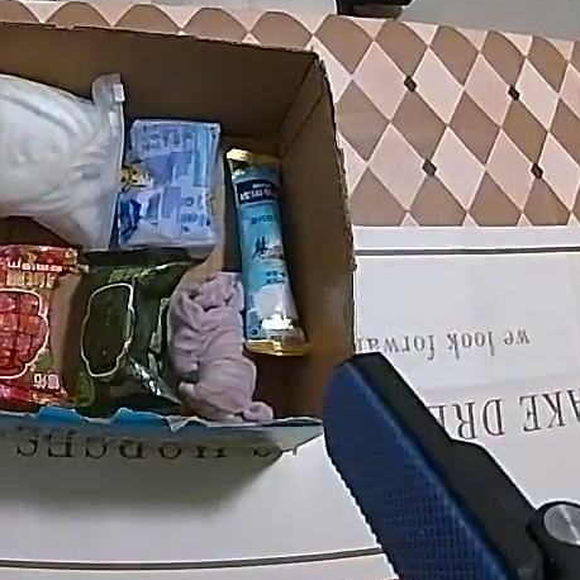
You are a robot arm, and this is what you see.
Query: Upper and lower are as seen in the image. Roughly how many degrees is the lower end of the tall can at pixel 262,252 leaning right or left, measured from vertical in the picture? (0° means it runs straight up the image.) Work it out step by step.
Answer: Ends: lower 273,360; upper 247,144
Result: Right by 7 deg
